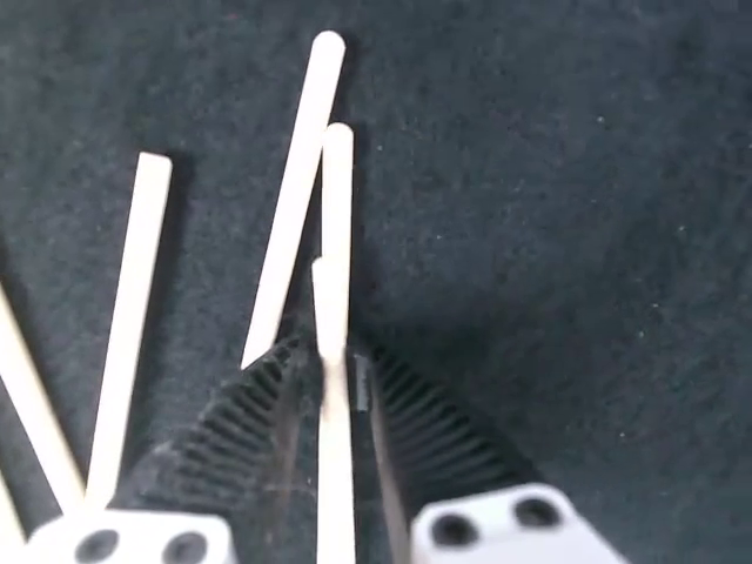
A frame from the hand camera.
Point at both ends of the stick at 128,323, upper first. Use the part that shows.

157,155 and 96,508

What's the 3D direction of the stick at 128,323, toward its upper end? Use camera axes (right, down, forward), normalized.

(0.27, -0.93, -0.26)

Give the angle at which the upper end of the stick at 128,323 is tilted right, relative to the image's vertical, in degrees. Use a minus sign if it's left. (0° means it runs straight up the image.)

10

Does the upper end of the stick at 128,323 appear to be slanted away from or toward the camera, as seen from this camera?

Toward

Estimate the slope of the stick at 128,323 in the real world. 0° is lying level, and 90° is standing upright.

1 degree

